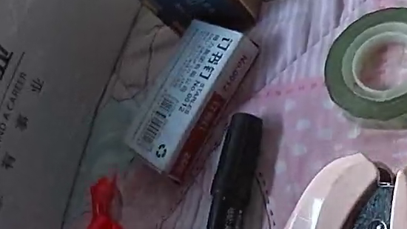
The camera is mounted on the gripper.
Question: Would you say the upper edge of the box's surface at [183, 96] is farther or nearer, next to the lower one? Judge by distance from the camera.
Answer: Farther

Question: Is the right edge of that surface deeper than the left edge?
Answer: No

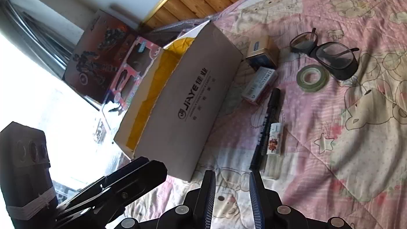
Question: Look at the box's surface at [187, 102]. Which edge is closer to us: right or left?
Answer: Left

